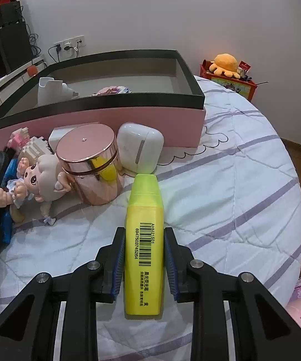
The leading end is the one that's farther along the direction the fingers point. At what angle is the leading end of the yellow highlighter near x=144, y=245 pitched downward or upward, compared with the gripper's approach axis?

48° up

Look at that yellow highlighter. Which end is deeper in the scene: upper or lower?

upper

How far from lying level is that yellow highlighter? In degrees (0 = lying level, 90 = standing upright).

7°

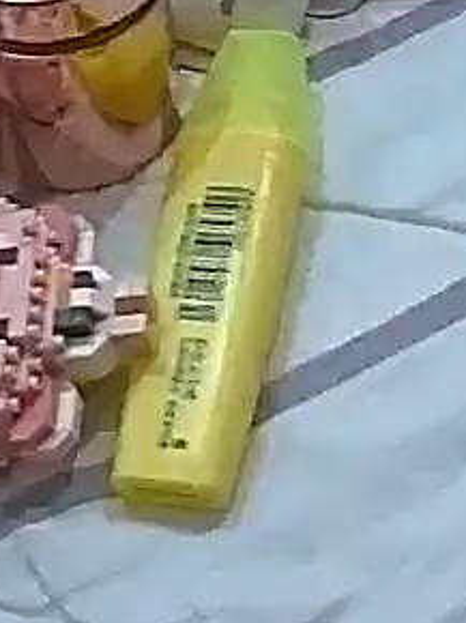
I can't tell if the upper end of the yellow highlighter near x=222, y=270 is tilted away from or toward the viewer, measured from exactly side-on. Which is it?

away

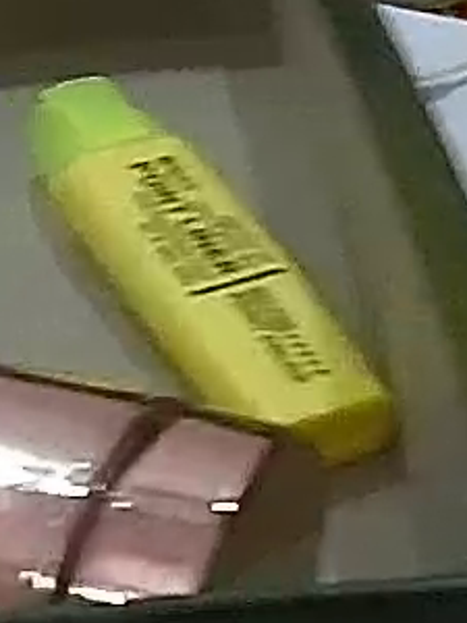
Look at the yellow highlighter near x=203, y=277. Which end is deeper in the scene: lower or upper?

upper

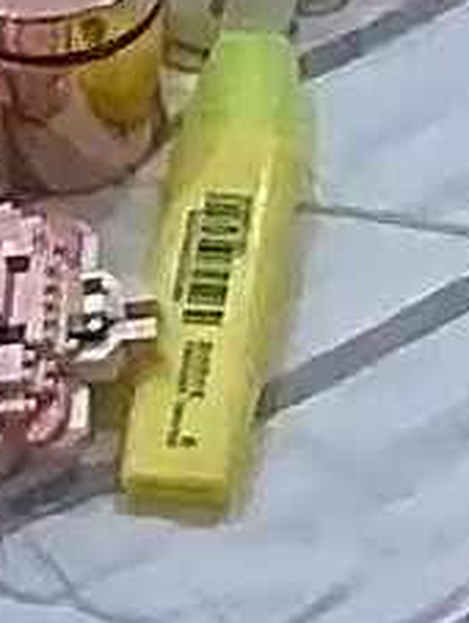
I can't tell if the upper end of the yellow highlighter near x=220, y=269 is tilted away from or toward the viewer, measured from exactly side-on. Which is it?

away

